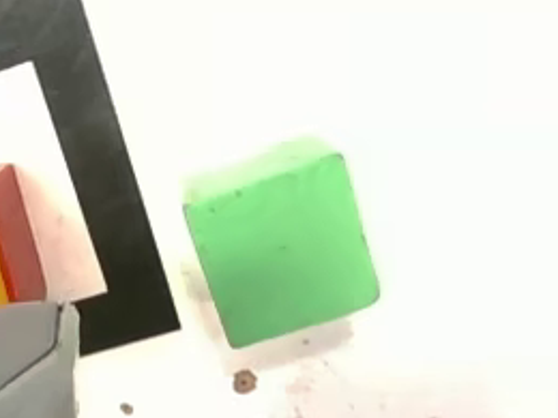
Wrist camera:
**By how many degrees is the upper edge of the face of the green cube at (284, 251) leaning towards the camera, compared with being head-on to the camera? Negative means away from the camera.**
15

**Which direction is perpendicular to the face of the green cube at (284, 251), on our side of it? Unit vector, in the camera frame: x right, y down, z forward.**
x=0.12, y=0.20, z=-0.97

